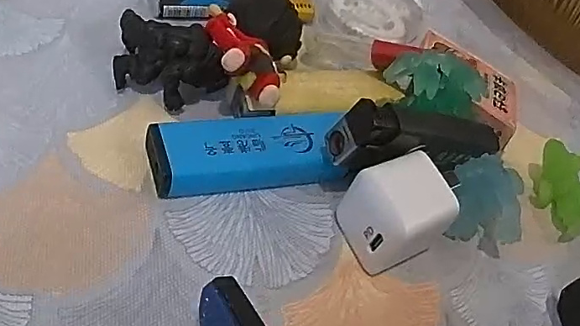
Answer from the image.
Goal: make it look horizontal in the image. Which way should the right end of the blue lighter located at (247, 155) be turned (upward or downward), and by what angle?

turn it 8° downward

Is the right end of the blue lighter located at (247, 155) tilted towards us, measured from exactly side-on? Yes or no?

no

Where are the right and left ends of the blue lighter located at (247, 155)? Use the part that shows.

(346, 141) and (148, 168)

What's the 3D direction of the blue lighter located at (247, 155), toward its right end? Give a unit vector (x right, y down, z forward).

x=0.86, y=-0.12, z=0.49

